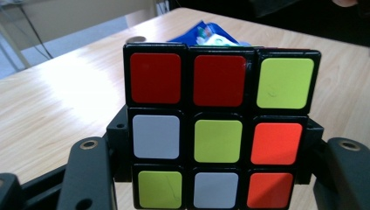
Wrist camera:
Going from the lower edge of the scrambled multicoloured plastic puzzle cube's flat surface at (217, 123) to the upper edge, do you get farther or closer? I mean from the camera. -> Closer.
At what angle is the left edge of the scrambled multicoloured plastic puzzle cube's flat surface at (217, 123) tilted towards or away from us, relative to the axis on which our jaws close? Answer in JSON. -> {"direction": "away", "degrees": 2}
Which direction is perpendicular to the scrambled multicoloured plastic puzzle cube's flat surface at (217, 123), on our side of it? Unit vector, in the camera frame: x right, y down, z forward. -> (-0.03, 0.26, -0.96)
